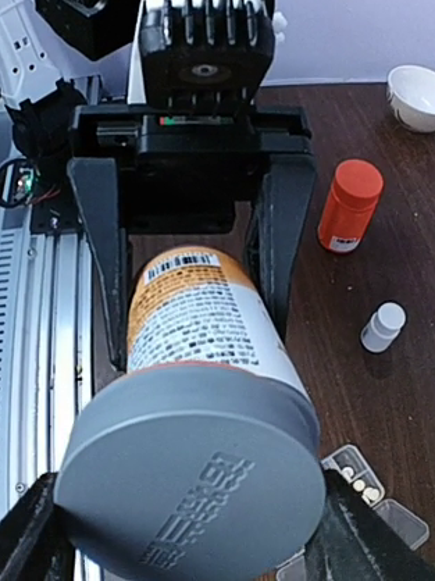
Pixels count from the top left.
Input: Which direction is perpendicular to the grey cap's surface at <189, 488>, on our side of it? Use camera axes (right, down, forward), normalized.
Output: [0.08, 0.35, -0.93]
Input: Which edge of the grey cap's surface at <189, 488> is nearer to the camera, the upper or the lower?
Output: the upper edge
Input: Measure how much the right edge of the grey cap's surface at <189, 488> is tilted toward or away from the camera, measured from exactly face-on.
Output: 2 degrees away from the camera
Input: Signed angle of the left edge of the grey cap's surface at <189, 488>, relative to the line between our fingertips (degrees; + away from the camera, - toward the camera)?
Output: -1
